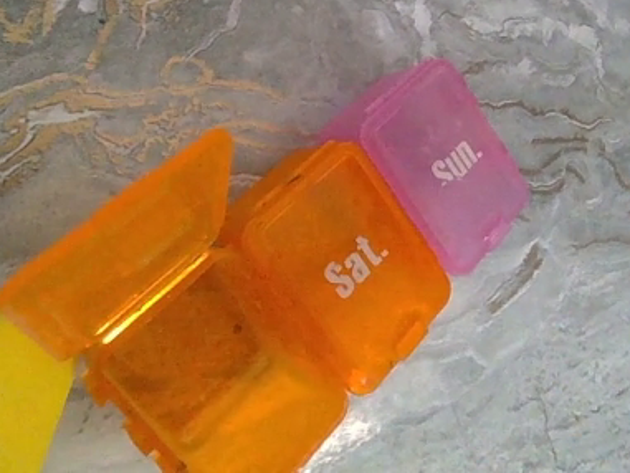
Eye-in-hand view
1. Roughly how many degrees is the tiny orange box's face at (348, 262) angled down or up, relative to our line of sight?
4 degrees down
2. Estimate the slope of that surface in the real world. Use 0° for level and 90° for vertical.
2 degrees
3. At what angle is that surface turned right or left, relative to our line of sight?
30 degrees right
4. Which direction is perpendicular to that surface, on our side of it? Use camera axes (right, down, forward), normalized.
(0.45, 0.03, -0.89)
